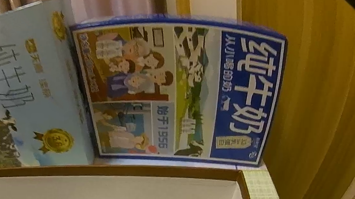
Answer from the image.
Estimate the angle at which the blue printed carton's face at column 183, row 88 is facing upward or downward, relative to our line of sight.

Down by 23°

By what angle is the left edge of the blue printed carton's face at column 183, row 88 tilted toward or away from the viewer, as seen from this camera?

Toward by 4°

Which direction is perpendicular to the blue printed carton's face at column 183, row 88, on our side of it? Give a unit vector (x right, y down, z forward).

(0.04, 0.43, -0.90)

